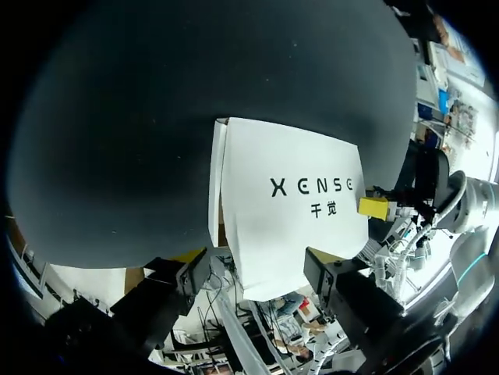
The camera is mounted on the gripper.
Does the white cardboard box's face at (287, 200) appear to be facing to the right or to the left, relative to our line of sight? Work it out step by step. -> Normal (right, down, forward): x=0.40, y=-0.10, z=-0.91
Result: Right
